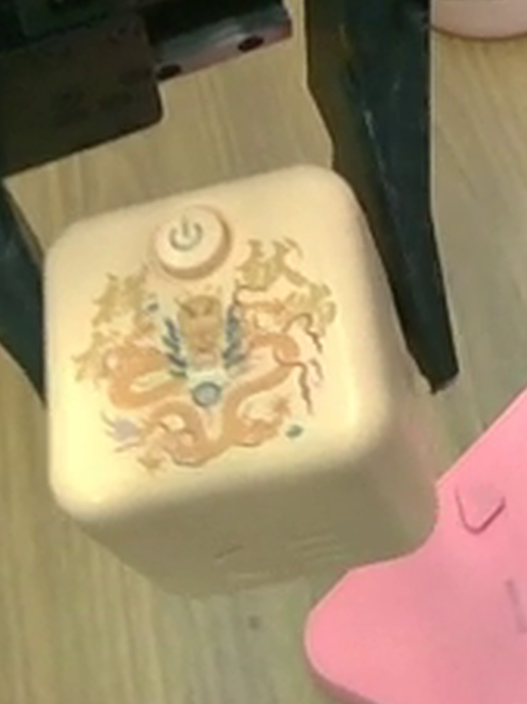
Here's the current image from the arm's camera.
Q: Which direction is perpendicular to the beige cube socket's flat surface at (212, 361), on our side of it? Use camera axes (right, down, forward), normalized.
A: (-0.22, -0.41, -0.89)
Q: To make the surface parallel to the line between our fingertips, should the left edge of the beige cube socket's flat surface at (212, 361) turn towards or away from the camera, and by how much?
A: turn it towards the camera by 11 degrees
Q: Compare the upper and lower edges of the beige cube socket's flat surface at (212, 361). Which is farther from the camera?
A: the upper edge
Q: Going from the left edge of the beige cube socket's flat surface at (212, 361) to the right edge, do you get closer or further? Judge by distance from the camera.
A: closer
